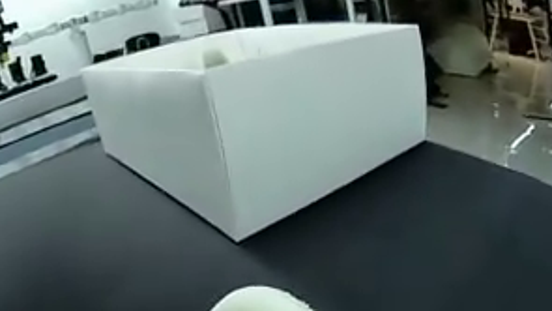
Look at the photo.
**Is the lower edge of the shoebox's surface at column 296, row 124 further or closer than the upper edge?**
Further

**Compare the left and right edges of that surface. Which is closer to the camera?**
The left edge

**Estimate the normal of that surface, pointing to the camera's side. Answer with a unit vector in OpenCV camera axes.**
[0.64, 0.26, -0.72]

